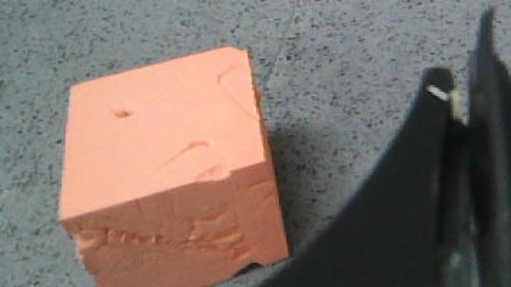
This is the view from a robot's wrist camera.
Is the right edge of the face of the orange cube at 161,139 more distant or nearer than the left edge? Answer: nearer
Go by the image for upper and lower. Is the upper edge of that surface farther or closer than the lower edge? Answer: farther
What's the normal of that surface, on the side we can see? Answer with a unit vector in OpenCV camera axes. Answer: x=-0.17, y=-0.62, z=-0.77
